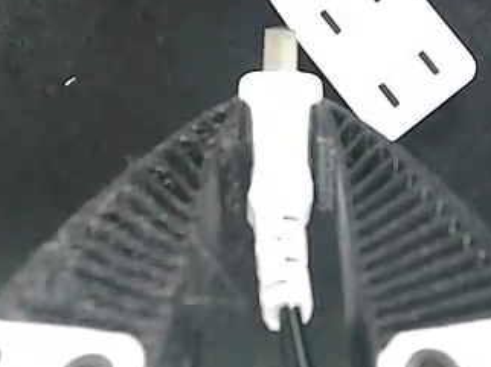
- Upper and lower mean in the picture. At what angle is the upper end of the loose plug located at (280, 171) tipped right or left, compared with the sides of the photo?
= 1 deg left
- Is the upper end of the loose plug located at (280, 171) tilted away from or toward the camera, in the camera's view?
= Away
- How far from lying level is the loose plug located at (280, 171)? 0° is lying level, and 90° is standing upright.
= 35 deg
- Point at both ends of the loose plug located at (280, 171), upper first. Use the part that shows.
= (276, 28) and (283, 329)
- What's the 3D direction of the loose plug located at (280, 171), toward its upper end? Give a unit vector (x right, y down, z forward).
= (-0.01, -0.94, 0.35)
